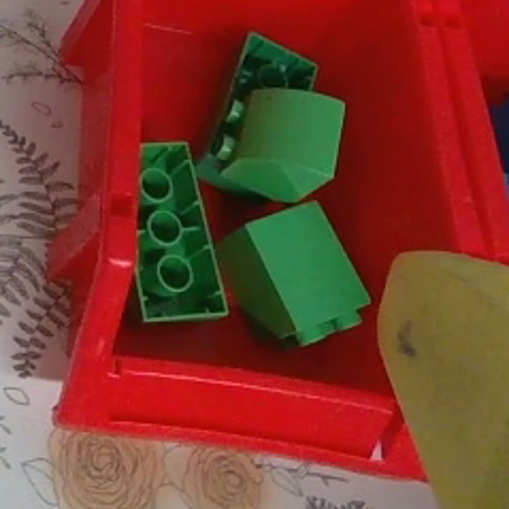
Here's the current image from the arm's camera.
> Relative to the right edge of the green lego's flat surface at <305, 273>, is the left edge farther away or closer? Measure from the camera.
Closer.
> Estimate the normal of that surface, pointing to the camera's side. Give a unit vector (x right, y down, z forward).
x=0.41, y=-0.24, z=-0.88
